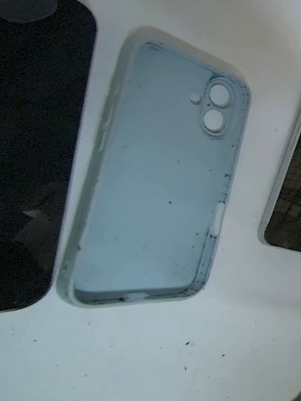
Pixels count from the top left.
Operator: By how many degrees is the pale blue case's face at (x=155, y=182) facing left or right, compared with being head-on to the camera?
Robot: 32 deg right.
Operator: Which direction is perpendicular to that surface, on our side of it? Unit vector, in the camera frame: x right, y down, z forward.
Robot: [0.52, 0.12, -0.84]
